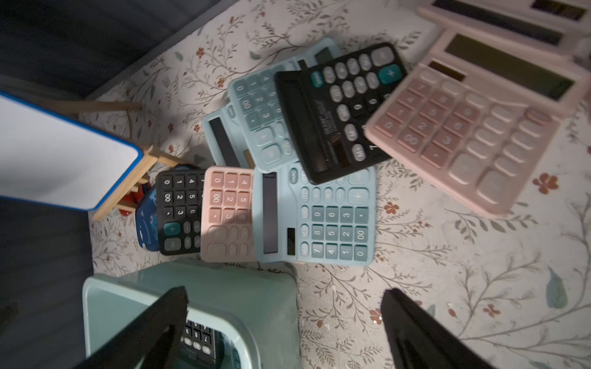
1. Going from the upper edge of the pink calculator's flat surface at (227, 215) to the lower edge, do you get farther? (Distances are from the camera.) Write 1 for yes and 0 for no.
1
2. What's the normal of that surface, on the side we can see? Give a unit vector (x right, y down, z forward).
x=0.27, y=0.12, z=-0.96
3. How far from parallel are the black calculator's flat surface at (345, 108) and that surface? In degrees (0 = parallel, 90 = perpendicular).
18°
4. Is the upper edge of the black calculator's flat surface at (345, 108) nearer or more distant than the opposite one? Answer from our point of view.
More distant
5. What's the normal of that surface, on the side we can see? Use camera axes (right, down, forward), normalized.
x=0.07, y=-0.13, z=-0.99
